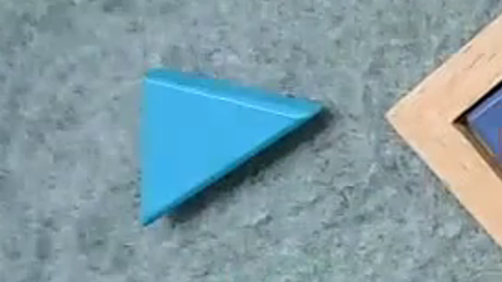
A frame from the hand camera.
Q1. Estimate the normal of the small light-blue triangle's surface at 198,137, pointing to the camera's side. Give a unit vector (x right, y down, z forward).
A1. x=-0.35, y=0.26, z=-0.90

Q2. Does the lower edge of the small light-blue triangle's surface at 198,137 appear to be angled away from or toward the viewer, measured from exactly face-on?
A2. away

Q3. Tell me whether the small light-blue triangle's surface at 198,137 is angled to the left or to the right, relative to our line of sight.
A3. left

